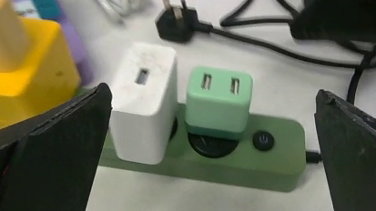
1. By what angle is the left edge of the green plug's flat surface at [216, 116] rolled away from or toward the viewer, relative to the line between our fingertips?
4° away
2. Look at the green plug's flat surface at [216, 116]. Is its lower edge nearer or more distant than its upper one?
More distant
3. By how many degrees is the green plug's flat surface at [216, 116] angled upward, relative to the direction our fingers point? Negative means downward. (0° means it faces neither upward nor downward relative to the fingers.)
6
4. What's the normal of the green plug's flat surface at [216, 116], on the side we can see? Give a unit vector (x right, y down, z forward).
[-0.15, 0.79, -0.60]
